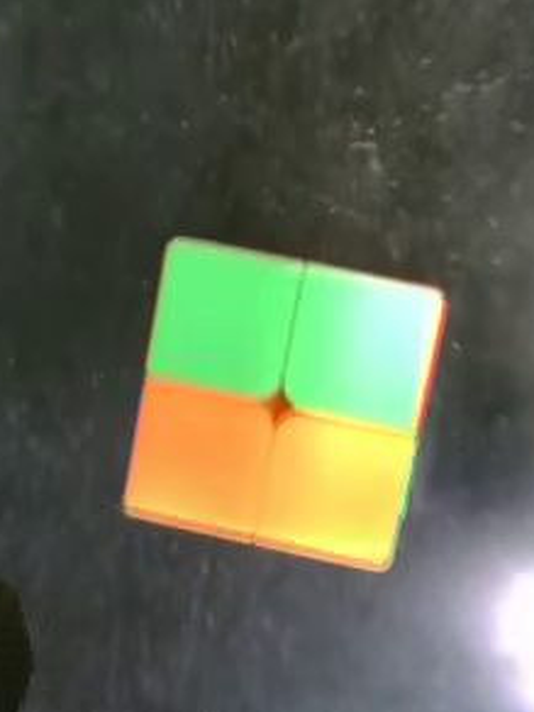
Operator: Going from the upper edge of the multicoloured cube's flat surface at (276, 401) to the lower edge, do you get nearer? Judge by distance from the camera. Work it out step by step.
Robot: Normal (right, down, forward): x=-0.21, y=0.12, z=-0.97
Result: no
